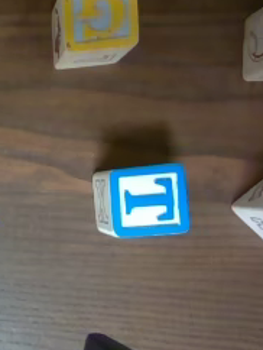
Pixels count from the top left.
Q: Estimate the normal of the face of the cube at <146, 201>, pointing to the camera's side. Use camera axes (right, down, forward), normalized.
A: x=0.27, y=-0.04, z=-0.96
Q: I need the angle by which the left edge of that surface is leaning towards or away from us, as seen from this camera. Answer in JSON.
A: {"direction": "towards", "degrees": 17}
